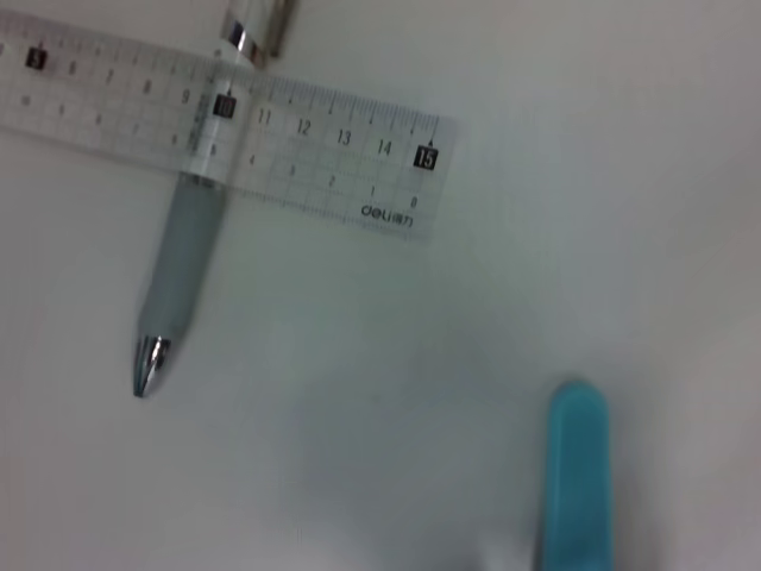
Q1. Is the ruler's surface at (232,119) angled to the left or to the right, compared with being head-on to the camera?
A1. left

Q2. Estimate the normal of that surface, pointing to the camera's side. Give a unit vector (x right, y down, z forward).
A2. (-0.15, -0.05, -0.99)

